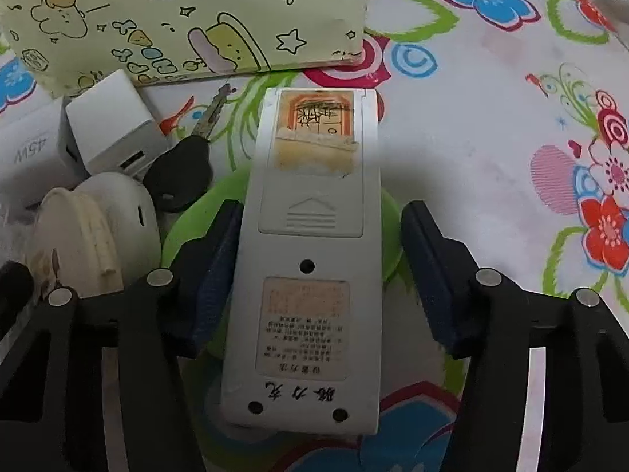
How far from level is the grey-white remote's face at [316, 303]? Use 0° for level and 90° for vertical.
2 degrees.
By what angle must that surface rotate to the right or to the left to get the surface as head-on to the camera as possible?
Turn it right by 2 degrees.
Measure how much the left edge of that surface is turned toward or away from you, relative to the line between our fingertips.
Away by 1 degree.
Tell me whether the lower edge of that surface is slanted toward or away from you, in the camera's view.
Toward.
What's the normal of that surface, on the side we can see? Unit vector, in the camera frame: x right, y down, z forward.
[-0.04, -0.35, -0.94]
